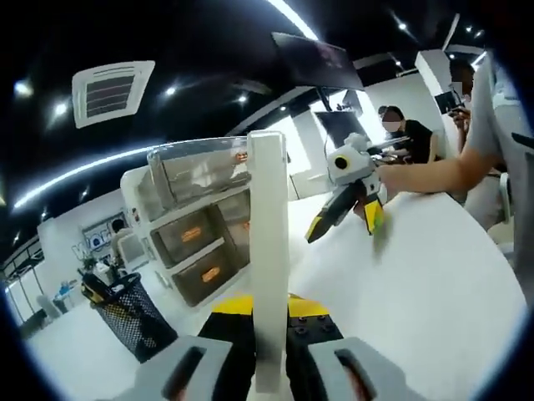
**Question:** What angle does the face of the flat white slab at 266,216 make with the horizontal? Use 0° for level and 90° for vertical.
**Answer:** 77 degrees

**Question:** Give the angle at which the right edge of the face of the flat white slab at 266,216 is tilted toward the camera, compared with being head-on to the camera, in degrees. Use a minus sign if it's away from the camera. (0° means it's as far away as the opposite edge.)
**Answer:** 5

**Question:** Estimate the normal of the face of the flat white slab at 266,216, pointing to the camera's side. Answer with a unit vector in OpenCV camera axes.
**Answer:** (-0.09, -0.10, -0.99)

